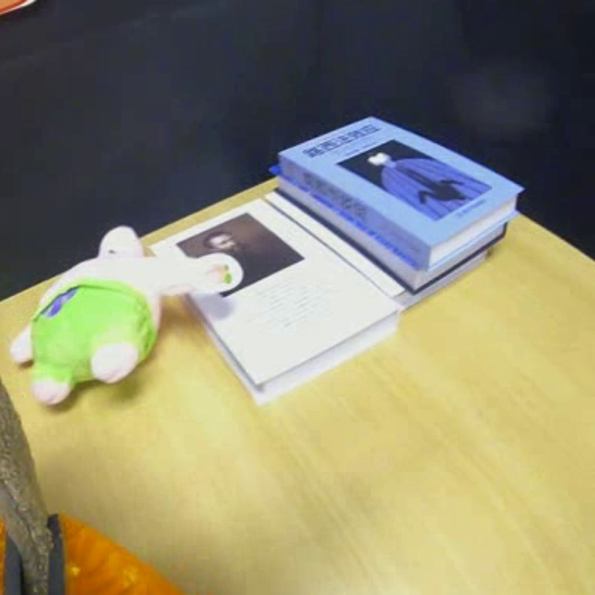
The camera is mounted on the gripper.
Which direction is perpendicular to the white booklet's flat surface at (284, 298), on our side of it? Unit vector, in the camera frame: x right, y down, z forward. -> (-0.04, -0.71, -0.71)
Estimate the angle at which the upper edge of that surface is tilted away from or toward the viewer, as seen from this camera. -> 45° away from the viewer
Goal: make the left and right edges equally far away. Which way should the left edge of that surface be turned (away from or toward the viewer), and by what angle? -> turn it 5° toward the viewer
